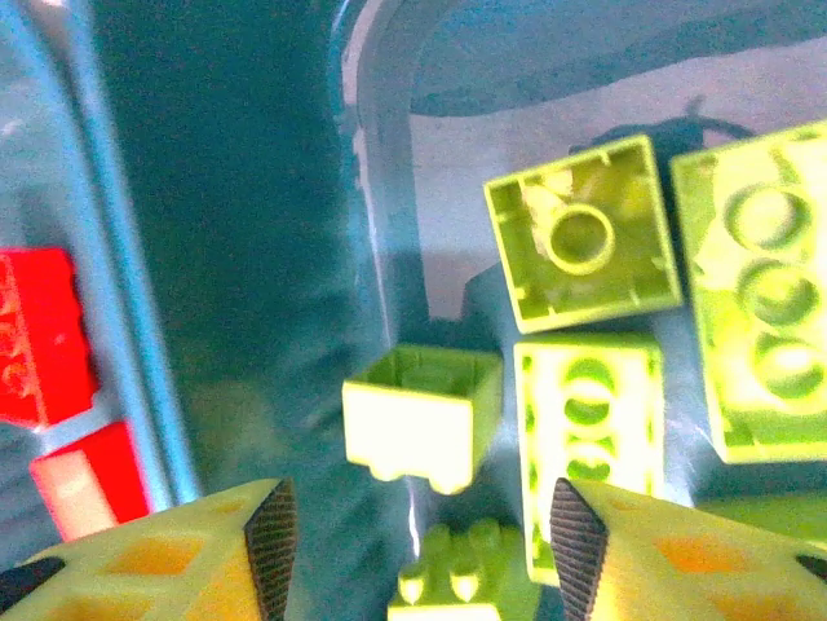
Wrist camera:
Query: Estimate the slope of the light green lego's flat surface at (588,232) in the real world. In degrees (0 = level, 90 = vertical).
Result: 3°
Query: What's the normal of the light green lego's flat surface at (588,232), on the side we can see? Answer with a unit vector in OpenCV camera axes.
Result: x=-0.41, y=0.21, z=-0.89
